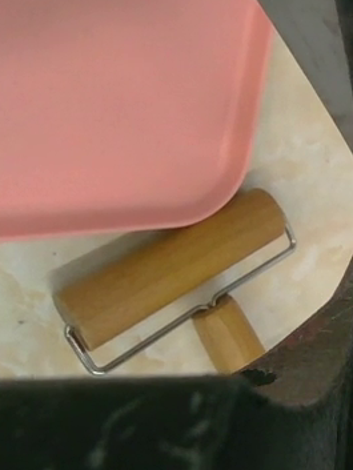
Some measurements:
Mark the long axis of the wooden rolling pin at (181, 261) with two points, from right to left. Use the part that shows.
(277, 205) and (69, 327)
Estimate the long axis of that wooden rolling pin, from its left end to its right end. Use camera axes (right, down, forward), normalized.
[0.83, -0.49, 0.27]
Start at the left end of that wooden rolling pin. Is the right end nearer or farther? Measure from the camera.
farther
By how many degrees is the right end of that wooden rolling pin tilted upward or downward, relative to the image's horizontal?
up by 30 deg
